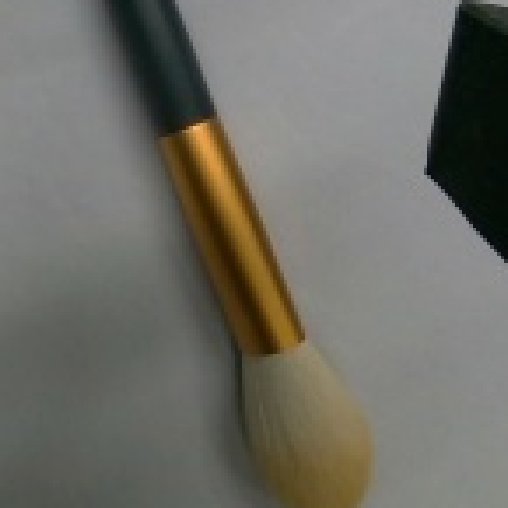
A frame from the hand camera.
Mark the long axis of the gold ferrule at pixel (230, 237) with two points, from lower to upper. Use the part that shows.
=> (276, 352) and (187, 127)
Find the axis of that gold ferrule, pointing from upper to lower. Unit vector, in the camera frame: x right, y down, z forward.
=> x=0.35, y=0.91, z=0.23
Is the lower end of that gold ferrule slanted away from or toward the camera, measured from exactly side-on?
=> Away.
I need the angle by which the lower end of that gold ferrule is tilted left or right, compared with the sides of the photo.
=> 22 deg right.
